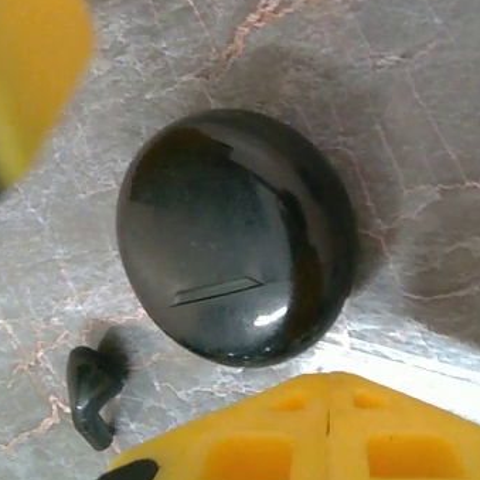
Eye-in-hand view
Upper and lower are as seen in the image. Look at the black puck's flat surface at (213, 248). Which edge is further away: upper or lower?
lower

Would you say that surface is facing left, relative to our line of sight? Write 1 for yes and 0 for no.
1

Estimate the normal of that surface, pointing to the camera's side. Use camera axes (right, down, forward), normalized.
[-0.53, 0.26, -0.81]

